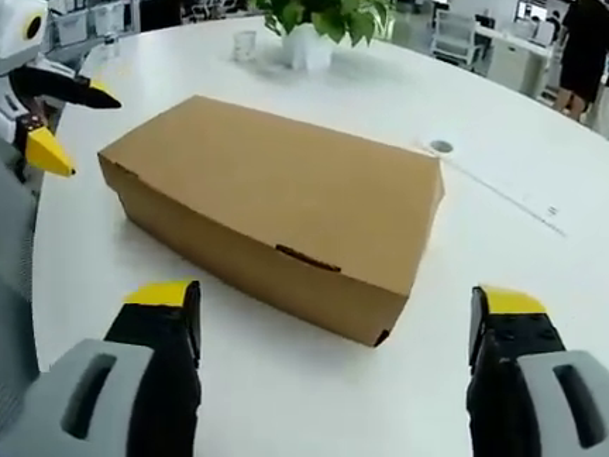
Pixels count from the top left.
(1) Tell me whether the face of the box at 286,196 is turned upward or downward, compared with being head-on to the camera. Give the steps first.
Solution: Normal (right, down, forward): [0.01, -0.68, -0.73]
Result: up
